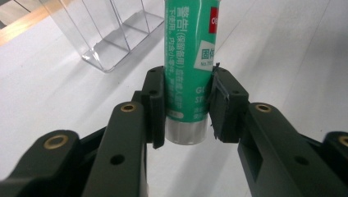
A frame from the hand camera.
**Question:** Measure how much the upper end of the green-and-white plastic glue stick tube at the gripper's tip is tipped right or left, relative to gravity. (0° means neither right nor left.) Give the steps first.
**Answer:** Ends: upper column 189, row 0; lower column 186, row 144
Axis, lower to upper (right, down, forward): (0.00, -0.94, -0.34)
Up: (-0.10, -0.55, -0.83)
Result: 6° right

